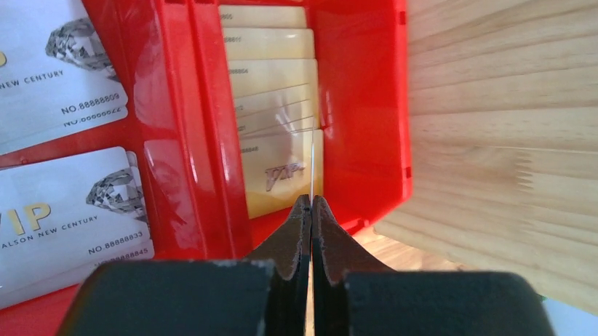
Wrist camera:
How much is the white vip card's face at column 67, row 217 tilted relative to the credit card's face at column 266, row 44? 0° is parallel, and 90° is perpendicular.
2 degrees.

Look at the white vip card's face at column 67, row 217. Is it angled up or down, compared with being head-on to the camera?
Down.

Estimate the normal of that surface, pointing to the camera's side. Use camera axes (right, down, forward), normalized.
(0.56, 0.12, -0.82)

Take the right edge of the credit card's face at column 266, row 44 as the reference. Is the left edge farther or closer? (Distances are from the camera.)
Closer.

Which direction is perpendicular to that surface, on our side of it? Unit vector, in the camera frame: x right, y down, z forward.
(0.58, 0.16, -0.80)

